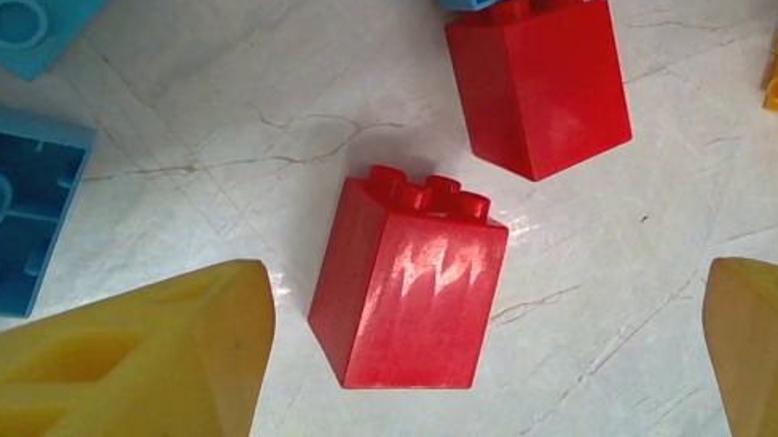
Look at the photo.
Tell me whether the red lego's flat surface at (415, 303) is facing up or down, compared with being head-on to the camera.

down

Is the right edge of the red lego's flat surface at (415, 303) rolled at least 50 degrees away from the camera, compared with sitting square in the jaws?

no

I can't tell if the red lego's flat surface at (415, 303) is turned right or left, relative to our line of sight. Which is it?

right

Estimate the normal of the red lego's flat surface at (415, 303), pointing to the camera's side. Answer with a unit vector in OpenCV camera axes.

(0.34, 0.30, -0.89)

